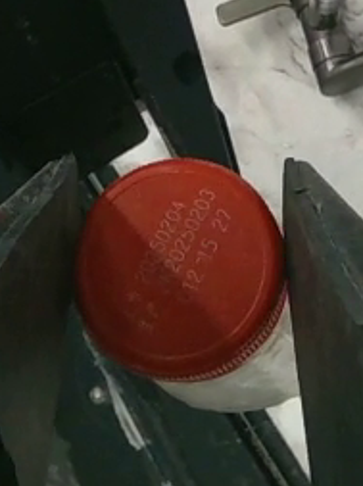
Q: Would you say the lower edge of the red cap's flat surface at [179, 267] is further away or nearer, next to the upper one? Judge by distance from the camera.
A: nearer
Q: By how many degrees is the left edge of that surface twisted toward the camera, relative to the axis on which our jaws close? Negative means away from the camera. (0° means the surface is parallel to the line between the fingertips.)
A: -6
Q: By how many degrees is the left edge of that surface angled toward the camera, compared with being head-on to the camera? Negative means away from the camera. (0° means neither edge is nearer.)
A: -9
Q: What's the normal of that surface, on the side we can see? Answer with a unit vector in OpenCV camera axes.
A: [-0.16, -0.19, -0.97]
